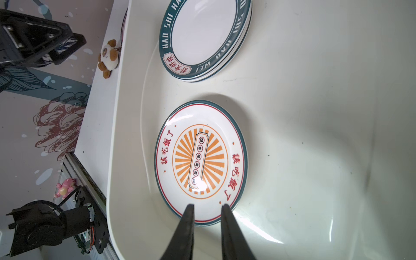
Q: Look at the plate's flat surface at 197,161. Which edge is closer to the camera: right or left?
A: right
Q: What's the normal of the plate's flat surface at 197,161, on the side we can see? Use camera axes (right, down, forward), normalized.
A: x=-0.55, y=-0.08, z=-0.83
